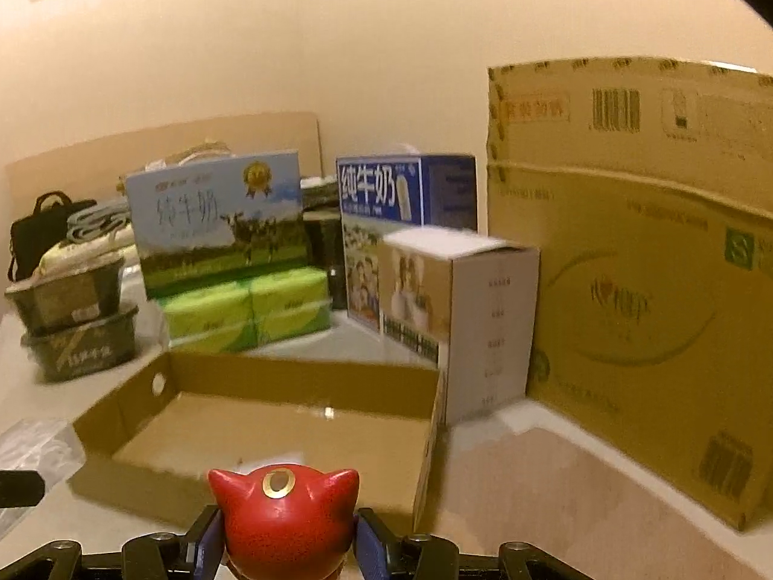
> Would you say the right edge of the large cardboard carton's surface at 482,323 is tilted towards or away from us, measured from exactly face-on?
Away from us.
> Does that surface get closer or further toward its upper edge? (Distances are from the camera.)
Closer.
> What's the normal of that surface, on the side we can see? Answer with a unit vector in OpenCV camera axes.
[0.53, 0.21, -0.82]
